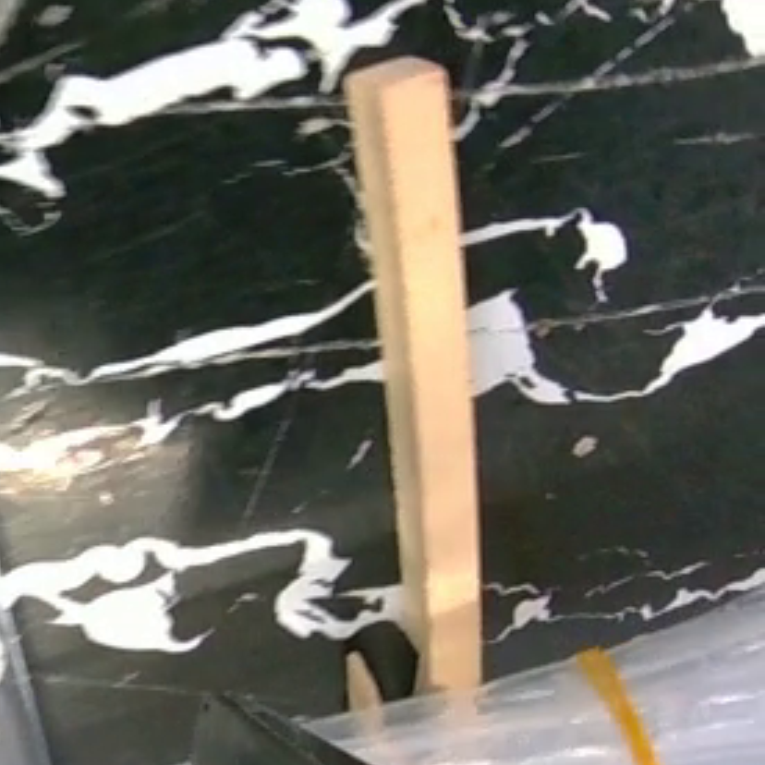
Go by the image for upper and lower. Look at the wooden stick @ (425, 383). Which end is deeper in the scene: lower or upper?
The lower end
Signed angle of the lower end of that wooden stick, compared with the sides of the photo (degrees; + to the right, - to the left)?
5
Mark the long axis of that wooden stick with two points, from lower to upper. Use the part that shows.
(450, 689) and (396, 59)
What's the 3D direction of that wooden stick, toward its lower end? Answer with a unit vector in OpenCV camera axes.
(0.12, 0.90, 0.43)
